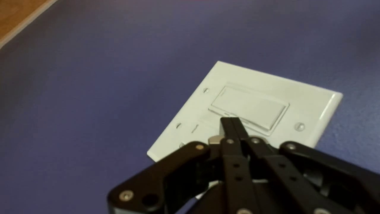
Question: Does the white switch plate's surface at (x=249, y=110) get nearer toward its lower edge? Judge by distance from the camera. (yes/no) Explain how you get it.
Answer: Normal (right, down, forward): x=-0.45, y=-0.53, z=-0.72
Result: yes

